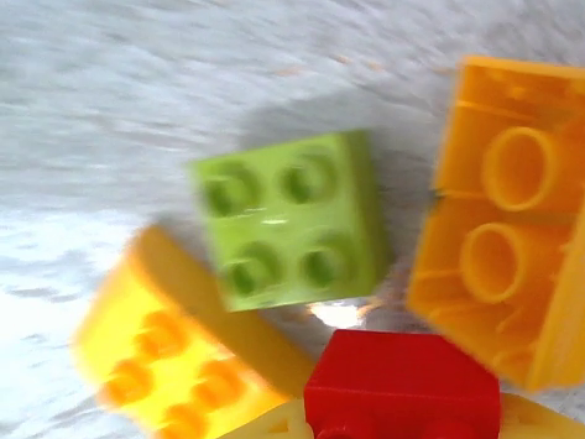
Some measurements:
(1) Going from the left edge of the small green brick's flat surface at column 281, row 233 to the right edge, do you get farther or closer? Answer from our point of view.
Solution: Closer.
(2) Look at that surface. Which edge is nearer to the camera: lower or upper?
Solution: Upper.
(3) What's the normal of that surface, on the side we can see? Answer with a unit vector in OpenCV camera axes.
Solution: x=-0.39, y=0.20, z=-0.90
